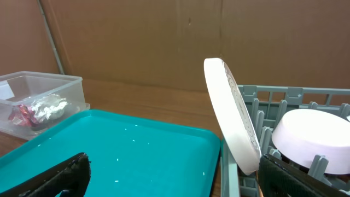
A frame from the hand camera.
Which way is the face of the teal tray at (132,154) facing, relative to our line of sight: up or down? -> Up
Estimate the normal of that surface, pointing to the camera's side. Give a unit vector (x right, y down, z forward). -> x=-0.05, y=-0.90, z=-0.42
